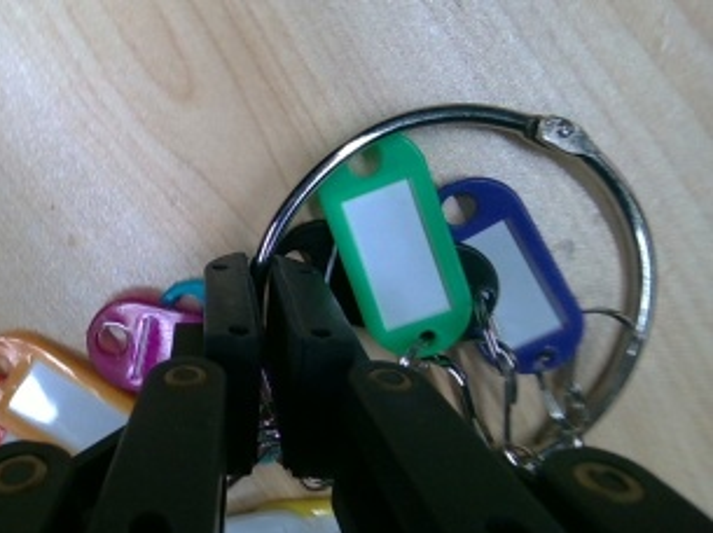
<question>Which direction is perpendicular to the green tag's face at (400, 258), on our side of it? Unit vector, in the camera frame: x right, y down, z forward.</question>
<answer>(0.24, 0.04, -0.97)</answer>
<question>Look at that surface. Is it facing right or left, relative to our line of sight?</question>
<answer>right</answer>
